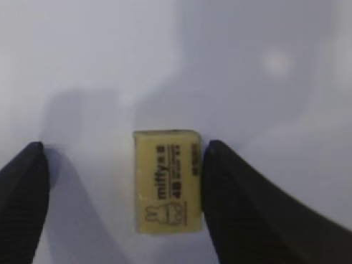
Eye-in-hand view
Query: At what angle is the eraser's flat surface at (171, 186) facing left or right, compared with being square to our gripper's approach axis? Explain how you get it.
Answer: Normal (right, down, forward): x=0.14, y=0.17, z=-0.98
Fingers: x=-0.15, y=-0.54, z=0.83
Result: Left by 1 degree
